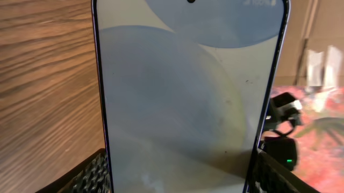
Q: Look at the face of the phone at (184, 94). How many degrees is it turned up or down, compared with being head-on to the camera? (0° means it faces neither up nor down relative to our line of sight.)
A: 19° down
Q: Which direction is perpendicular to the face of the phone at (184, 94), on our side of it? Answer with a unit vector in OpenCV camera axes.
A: [-0.03, 0.33, -0.94]
